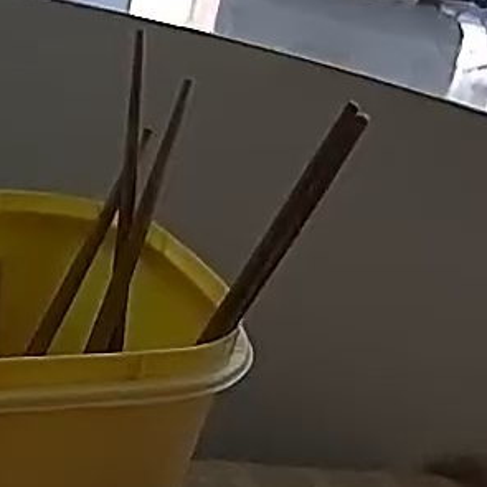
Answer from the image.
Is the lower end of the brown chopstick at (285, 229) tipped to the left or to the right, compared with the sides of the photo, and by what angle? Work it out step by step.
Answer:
Ends: lower (206, 348); upper (360, 108)
Result: Left by 33°.
